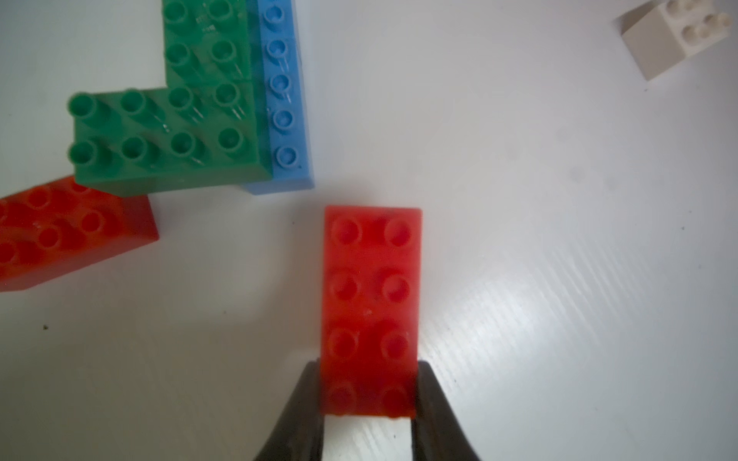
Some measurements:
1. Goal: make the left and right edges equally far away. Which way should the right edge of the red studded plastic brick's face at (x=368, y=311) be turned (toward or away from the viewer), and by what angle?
turn it 1 deg toward the viewer
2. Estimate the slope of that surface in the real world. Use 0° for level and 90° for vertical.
3 deg
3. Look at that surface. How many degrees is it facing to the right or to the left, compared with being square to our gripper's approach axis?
1 deg right
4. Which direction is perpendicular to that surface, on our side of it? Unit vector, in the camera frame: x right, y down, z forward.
[0.02, -0.08, -1.00]
